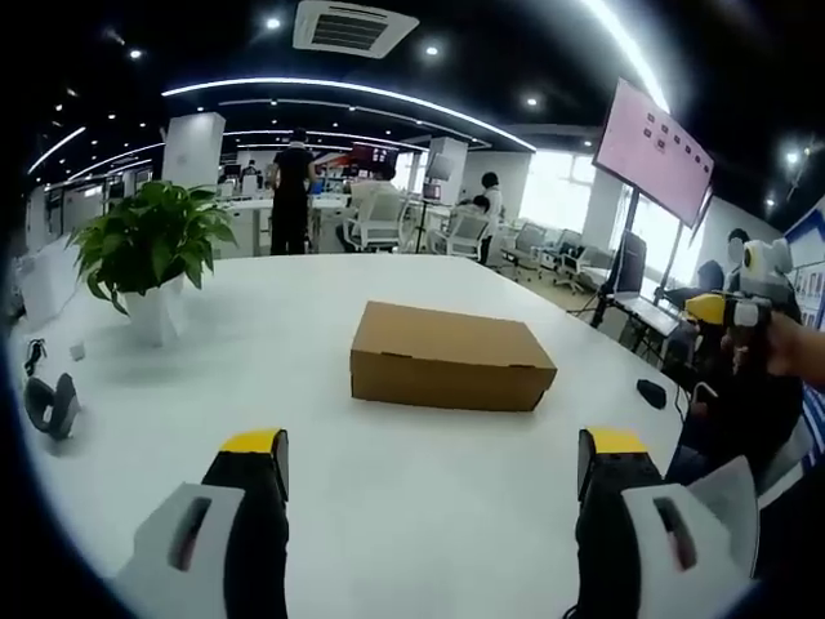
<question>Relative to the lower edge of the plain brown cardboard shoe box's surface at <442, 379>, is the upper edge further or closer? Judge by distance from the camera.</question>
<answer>Closer.</answer>
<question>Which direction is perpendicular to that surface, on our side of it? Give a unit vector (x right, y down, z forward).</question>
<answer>x=-0.02, y=0.46, z=-0.89</answer>
